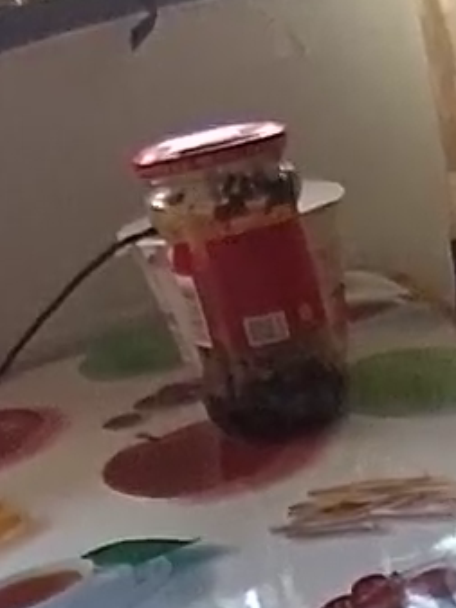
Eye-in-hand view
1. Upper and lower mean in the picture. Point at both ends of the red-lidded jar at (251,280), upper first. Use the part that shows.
(211,128) and (288,435)
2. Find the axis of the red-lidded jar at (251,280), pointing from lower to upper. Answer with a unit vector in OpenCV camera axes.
[-0.22, -0.94, -0.26]
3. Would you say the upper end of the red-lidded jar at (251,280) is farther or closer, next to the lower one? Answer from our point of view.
Closer.
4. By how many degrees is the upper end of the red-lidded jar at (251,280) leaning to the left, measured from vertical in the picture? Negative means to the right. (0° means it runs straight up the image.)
14
